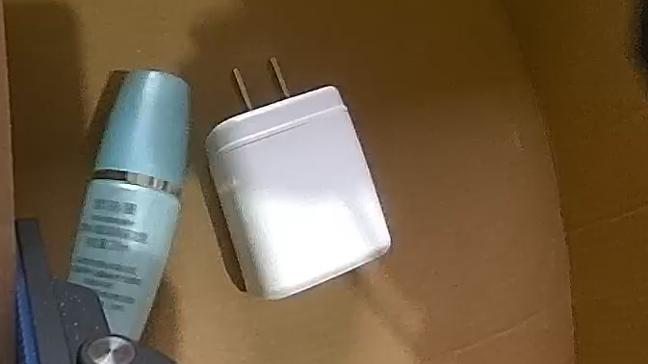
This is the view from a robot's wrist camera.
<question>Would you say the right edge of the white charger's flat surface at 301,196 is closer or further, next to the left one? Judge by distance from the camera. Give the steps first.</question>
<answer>Normal (right, down, forward): (0.49, -0.20, -0.85)
Result: Further</answer>
